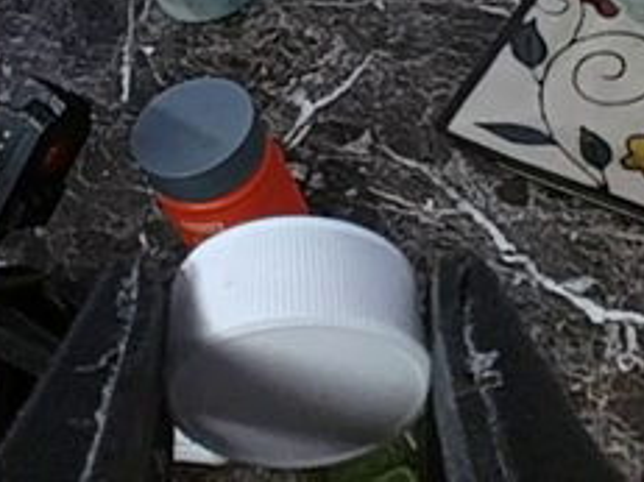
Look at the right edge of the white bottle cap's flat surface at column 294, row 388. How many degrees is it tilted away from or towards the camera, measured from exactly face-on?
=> 7 degrees away
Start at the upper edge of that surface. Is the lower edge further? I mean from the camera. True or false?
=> True
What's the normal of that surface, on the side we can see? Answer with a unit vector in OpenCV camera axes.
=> [0.10, 0.65, -0.75]
